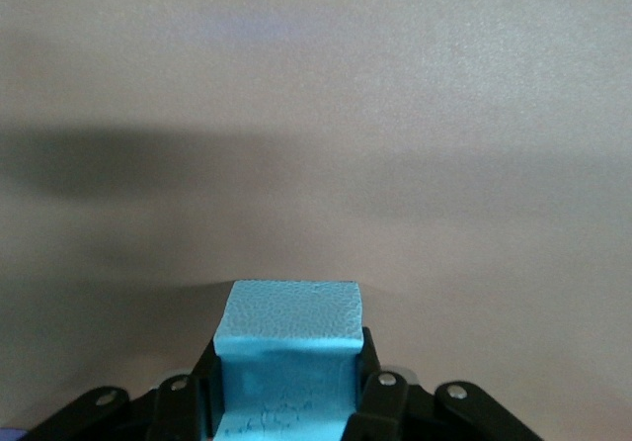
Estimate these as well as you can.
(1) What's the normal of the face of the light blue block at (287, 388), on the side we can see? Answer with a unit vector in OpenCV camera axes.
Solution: (0.01, 0.15, -0.99)
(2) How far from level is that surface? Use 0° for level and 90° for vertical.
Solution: 8 deg.
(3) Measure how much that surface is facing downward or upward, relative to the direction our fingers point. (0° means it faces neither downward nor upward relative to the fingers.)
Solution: 0 deg.
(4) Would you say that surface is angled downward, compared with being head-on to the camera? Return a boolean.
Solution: True
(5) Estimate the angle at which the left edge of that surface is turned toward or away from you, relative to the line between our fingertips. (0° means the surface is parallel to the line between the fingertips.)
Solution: 0 deg.
